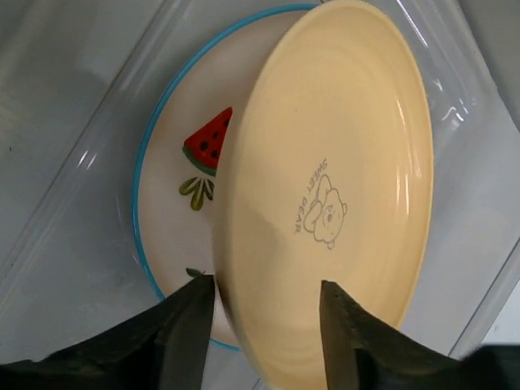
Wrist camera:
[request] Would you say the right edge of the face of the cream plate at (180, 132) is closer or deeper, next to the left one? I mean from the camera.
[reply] Deeper.
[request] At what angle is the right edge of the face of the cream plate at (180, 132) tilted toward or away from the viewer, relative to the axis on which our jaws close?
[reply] 30° away.
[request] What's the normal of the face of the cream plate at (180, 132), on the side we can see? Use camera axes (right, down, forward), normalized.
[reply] [0.44, 0.17, -0.88]
